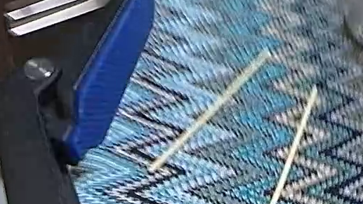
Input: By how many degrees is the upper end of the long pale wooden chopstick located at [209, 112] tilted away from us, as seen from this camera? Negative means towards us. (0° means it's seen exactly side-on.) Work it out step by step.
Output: Ends: upper [268, 50]; lower [148, 172]
Axis, lower to upper (right, down, forward): [0.64, -0.62, 0.46]
Result: 30
